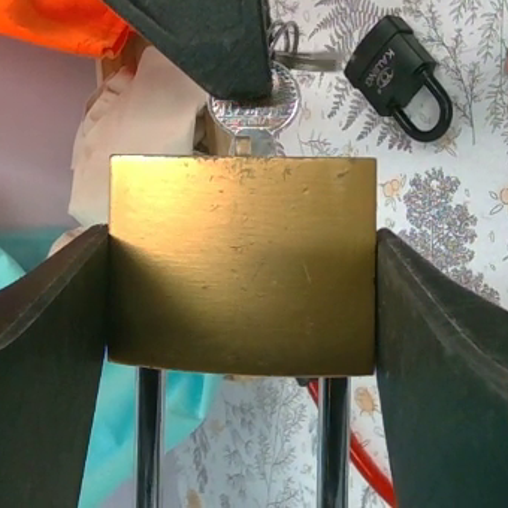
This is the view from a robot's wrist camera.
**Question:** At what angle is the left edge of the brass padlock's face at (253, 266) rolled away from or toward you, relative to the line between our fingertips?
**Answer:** 6° away

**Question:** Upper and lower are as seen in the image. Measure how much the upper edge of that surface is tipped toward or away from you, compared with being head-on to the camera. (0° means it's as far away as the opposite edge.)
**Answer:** 5° toward

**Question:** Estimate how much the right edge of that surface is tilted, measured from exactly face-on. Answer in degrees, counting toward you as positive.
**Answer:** 6

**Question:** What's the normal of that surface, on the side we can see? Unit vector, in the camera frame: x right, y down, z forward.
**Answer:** [-0.11, 0.08, -0.99]

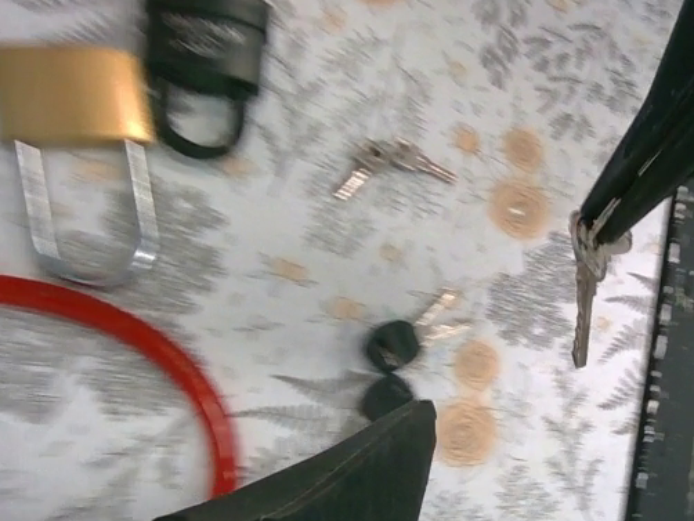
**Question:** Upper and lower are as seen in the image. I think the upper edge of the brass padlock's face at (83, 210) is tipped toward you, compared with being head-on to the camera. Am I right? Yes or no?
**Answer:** No

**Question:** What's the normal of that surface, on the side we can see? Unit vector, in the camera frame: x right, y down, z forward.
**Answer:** [0.07, -0.26, -0.96]

